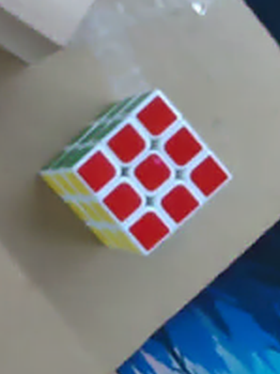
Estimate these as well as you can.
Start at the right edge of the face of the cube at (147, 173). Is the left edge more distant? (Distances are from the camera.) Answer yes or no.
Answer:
no
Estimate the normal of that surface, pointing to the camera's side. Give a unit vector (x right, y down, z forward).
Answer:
[0.36, 0.00, -0.93]
